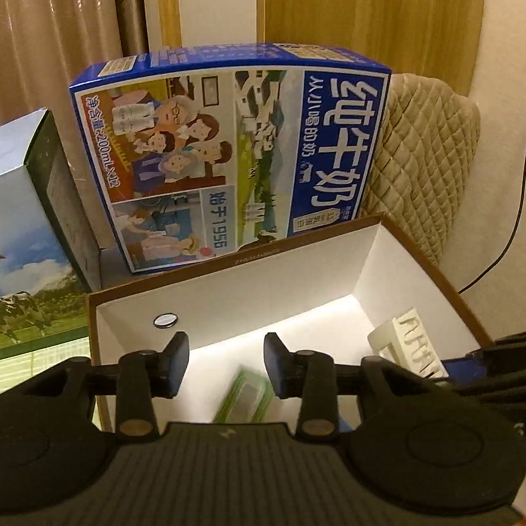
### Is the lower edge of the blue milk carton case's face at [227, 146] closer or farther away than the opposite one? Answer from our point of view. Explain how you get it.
Normal (right, down, forward): (0.27, 0.72, -0.64)
Result: farther away

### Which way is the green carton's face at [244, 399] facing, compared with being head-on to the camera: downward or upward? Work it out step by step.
Normal (right, down, forward): (0.04, -0.68, -0.73)
Result: up

